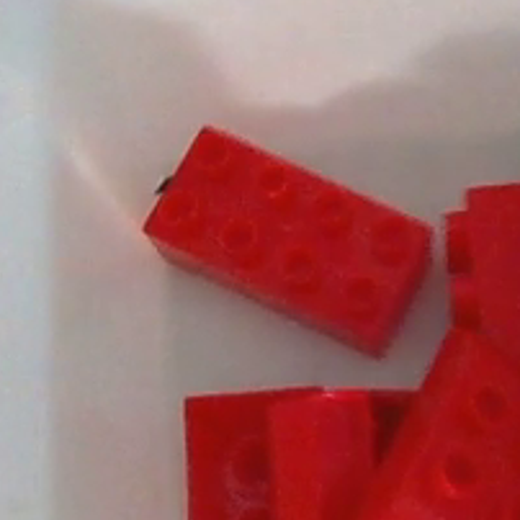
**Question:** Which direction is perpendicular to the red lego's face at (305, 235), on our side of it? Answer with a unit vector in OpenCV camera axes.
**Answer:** (-0.19, -0.22, -0.95)

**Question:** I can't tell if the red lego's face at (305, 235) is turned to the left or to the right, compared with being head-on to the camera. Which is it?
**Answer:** left

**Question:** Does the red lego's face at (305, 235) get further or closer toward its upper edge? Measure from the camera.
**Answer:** further

